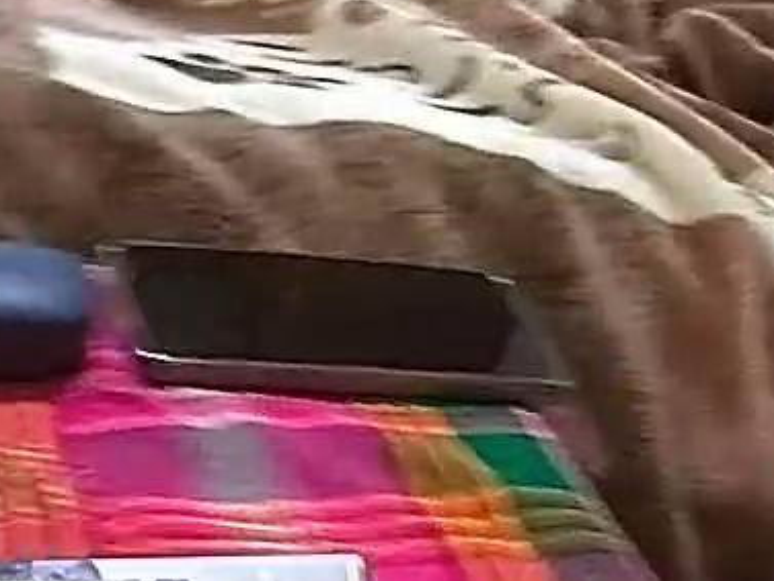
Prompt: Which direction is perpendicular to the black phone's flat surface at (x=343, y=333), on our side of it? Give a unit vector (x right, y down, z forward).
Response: (0.30, -0.83, -0.47)

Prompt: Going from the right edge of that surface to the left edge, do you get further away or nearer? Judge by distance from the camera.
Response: nearer

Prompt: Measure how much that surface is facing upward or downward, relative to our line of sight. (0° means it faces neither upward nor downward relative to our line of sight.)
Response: 58° up

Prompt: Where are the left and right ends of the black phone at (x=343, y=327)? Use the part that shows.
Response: (x=112, y=307) and (x=572, y=354)

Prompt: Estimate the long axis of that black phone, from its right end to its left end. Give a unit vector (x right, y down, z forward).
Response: (-0.91, -0.10, -0.40)

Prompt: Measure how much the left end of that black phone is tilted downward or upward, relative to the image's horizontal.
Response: 6° up

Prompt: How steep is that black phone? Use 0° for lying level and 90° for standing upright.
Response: 1°

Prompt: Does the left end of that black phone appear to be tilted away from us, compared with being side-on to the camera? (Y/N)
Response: N

